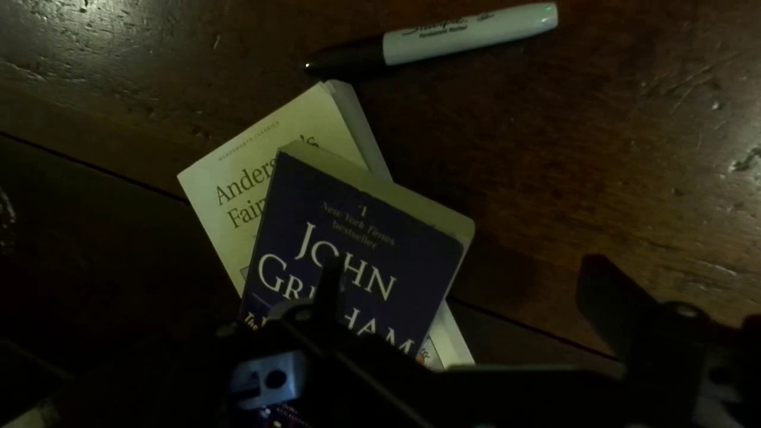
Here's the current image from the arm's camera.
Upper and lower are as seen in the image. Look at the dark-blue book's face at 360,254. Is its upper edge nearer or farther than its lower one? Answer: nearer
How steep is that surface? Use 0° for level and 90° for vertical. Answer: 1°
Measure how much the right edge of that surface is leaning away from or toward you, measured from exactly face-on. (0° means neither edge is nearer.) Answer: toward by 25°
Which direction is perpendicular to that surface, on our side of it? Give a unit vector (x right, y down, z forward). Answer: (-0.36, 0.22, -0.91)
